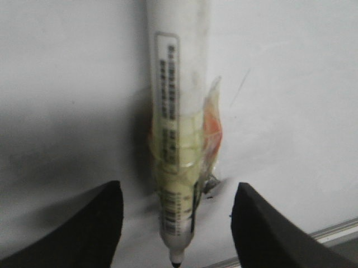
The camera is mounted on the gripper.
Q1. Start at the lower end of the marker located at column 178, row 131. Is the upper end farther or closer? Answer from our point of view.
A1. closer

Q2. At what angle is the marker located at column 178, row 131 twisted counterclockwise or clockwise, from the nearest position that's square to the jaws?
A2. 3° counterclockwise

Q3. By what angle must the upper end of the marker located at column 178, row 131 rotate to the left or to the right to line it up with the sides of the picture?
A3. turn it 1° to the right

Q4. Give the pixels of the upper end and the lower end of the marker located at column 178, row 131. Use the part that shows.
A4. column 177, row 0 and column 179, row 267

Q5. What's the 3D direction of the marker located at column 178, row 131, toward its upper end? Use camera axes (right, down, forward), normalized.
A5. [-0.01, -0.84, -0.54]

